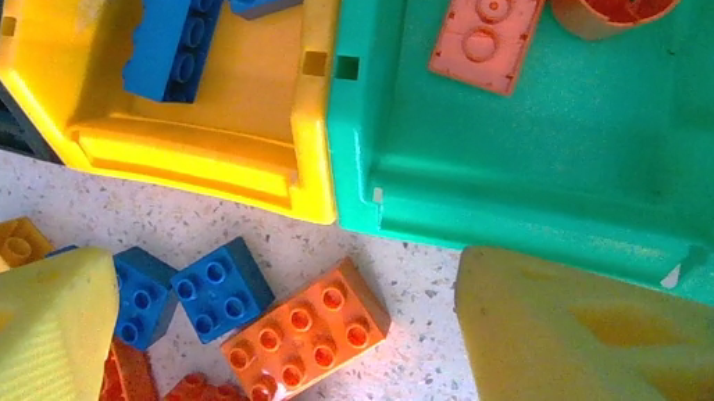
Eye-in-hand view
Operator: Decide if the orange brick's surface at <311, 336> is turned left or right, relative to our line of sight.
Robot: left
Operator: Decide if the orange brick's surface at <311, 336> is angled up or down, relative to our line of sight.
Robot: down
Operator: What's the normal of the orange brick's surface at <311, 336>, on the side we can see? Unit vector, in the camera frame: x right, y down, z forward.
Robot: [-0.20, 0.13, -0.97]
